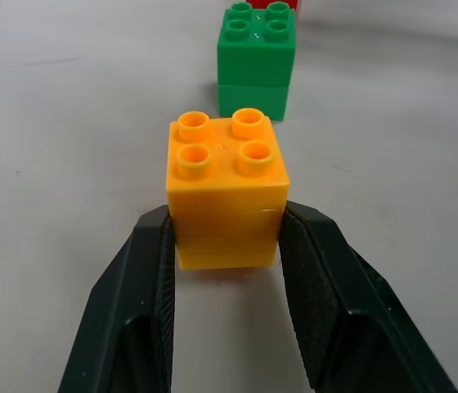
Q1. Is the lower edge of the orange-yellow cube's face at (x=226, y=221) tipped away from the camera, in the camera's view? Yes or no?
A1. yes

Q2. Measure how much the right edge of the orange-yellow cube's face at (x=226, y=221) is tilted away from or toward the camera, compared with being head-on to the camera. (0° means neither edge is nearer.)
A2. away by 7 deg

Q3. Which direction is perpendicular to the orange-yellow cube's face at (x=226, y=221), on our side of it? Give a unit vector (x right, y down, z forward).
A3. [0.08, 0.72, -0.69]

